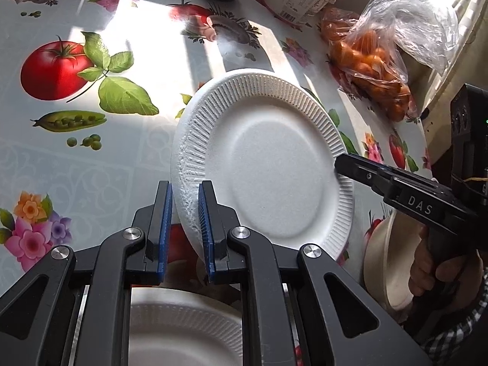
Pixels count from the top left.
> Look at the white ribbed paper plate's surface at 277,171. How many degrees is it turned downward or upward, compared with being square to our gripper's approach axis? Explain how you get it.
Normal (right, down, forward): (0.53, -0.19, -0.83)
Fingers: (-0.25, -0.48, 0.84)
Result: 40° upward
